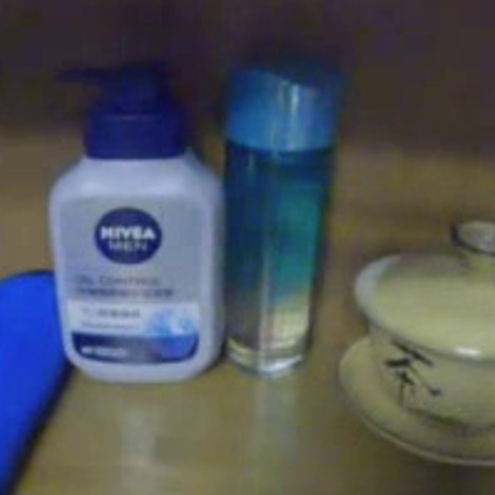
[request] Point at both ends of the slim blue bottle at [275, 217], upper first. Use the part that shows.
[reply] [288, 62] and [265, 374]
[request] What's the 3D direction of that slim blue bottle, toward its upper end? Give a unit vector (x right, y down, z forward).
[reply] (0.03, -0.89, -0.45)
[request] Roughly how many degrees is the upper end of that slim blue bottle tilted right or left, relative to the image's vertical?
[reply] right by 4 deg
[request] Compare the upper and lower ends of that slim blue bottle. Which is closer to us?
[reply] upper
